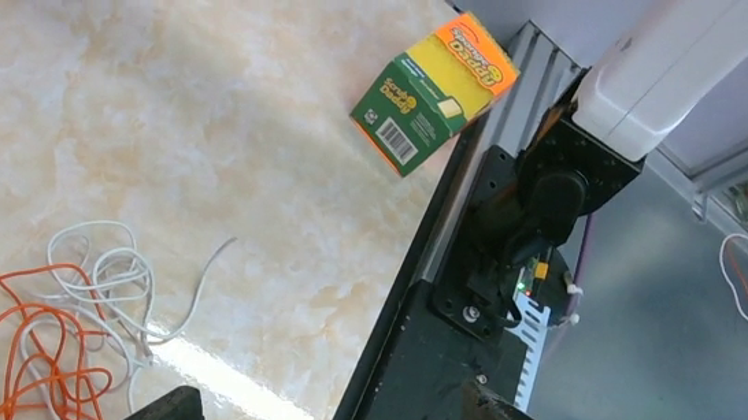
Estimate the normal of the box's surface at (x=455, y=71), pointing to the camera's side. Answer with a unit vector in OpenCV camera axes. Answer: (0.51, -0.44, -0.74)
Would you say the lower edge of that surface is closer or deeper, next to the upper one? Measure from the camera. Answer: closer
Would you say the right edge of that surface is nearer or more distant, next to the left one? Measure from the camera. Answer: more distant
